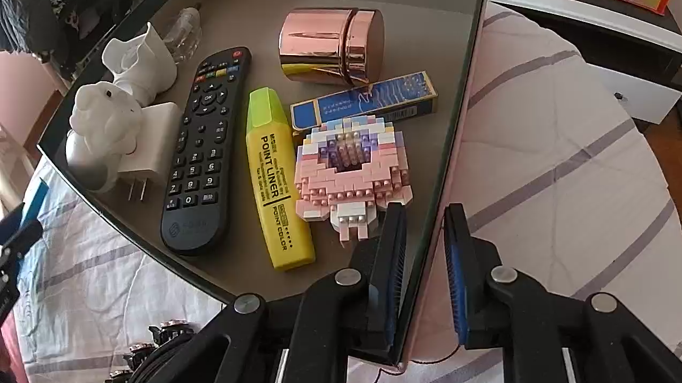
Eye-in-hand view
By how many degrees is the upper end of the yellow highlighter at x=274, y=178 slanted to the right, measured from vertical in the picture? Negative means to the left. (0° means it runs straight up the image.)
-10
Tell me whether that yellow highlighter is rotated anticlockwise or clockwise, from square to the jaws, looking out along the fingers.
Anticlockwise
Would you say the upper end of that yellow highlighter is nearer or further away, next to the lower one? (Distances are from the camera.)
Further away
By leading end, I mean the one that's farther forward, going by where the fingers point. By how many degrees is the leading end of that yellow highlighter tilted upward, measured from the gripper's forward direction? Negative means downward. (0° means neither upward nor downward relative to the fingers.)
46
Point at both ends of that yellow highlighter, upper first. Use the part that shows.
x=261, y=88 and x=294, y=268
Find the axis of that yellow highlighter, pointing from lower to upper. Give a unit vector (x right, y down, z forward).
(-0.26, -0.89, 0.38)
